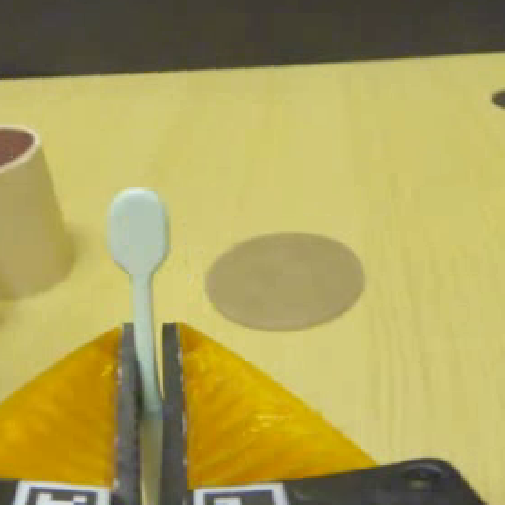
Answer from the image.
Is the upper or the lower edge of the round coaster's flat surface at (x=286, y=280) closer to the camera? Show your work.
Normal (right, down, forward): x=-0.08, y=-0.77, z=-0.64
Result: Lower
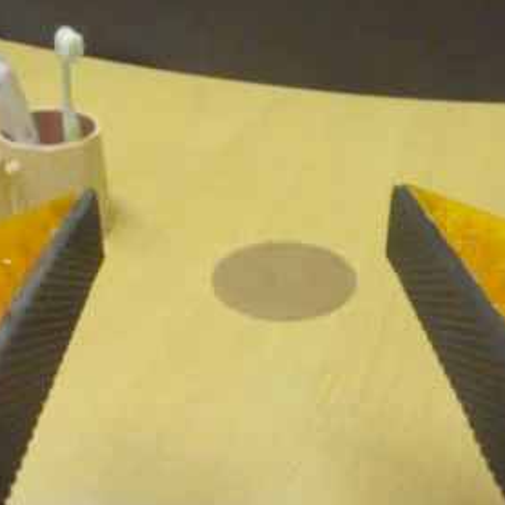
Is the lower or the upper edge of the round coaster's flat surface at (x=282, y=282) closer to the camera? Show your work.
Normal (right, down, forward): x=-0.01, y=-0.76, z=-0.65
Result: Lower
